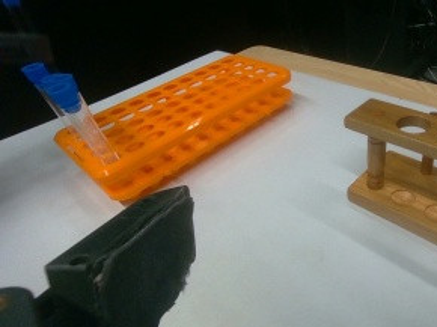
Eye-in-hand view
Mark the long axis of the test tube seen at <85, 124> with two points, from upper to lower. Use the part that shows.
<57, 81> and <110, 163>
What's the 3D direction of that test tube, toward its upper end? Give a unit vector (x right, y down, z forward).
[-0.24, -0.74, -0.63]
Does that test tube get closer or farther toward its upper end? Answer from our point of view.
Closer.
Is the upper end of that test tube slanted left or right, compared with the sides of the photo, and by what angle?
Left by 33 deg.
